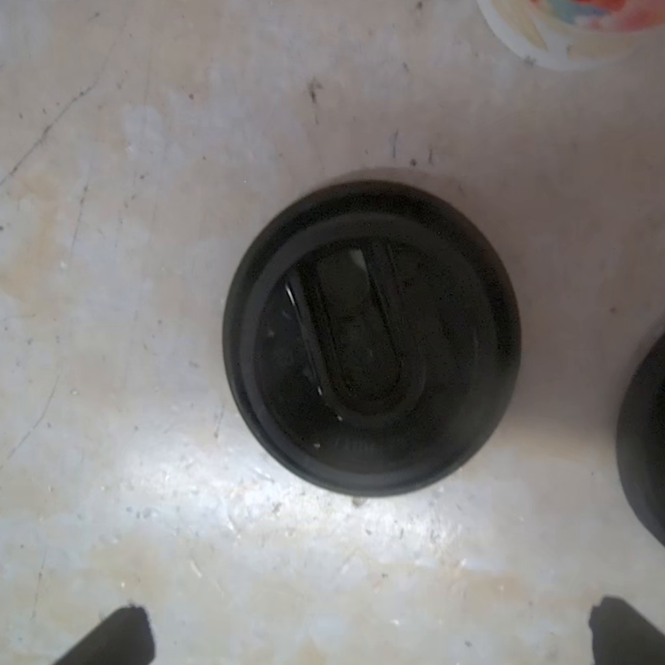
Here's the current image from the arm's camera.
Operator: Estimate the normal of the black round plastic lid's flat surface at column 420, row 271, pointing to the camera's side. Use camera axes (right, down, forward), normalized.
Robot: [-0.11, 0.16, -0.98]
